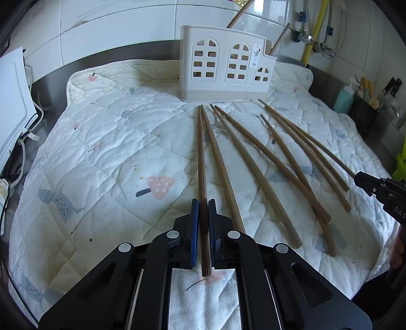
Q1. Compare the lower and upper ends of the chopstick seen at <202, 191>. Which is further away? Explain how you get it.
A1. Ends: upper <199, 105>; lower <206, 277>
Axis, lower to upper (right, down, forward): [-0.03, -0.73, 0.68]
Result: Upper

